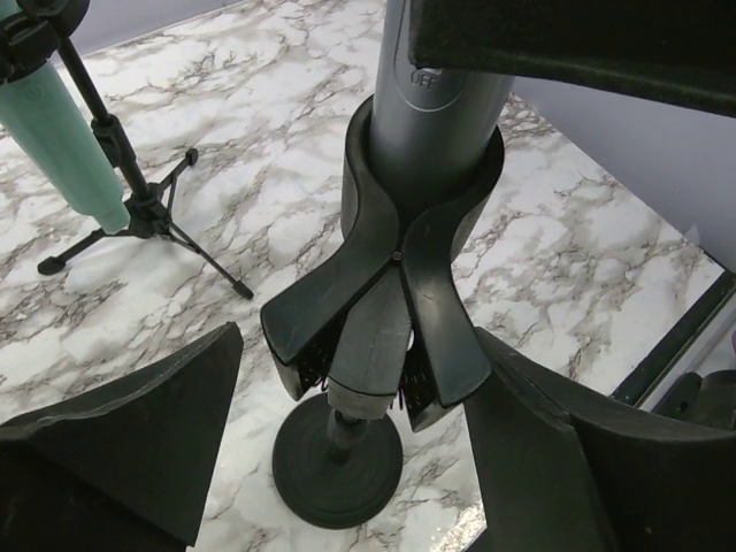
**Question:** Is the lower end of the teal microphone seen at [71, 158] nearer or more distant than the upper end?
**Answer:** more distant

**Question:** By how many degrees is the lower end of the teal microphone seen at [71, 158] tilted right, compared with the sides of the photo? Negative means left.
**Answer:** 34

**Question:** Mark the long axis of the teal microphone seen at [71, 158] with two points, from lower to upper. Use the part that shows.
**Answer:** [120, 230] and [12, 71]

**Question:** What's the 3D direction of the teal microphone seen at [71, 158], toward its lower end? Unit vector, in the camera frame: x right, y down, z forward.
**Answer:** x=-0.15, y=0.42, z=0.89

